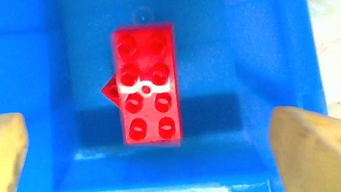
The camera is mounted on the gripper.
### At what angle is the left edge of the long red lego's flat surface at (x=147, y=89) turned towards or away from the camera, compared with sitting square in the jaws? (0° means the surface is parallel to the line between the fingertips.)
away by 5 deg

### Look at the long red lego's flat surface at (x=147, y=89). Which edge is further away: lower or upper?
lower

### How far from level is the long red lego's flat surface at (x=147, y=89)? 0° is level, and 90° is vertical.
3 deg

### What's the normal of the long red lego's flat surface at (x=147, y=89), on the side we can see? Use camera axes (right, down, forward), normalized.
[-0.01, 0.29, -0.96]

